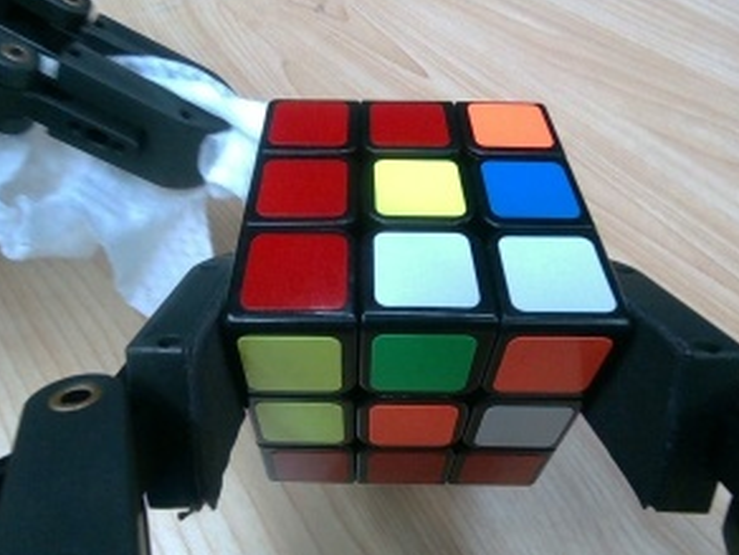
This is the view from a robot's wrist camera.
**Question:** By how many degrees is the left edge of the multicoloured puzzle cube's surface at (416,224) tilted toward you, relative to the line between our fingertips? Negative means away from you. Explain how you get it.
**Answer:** Normal (right, down, forward): [0.02, -0.64, -0.77]
Line between the fingertips: [1.00, 0.00, 0.04]
Result: -1

